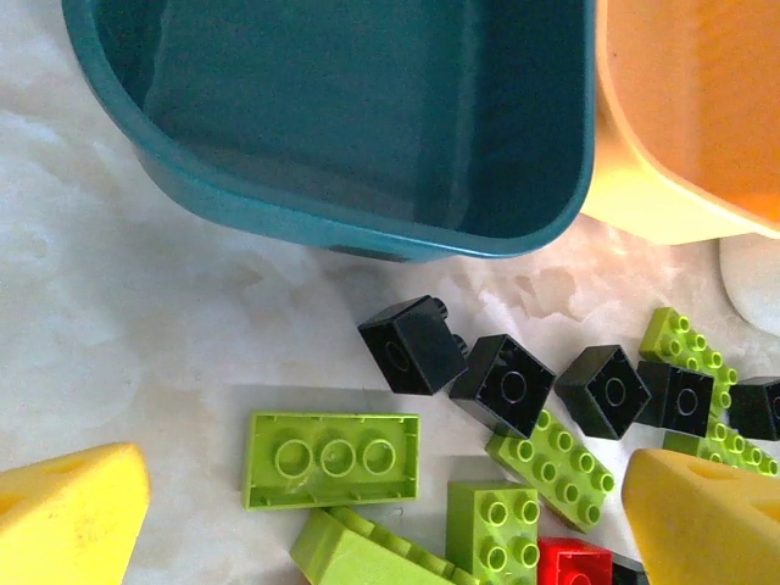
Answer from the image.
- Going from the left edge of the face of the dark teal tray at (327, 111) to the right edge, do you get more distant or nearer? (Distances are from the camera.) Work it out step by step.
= Normal (right, down, forward): (0.42, -0.15, -0.89)
Result: more distant
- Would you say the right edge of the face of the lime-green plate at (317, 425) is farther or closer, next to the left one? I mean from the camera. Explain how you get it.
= Normal (right, down, forward): (0.45, -0.14, -0.88)
Result: farther
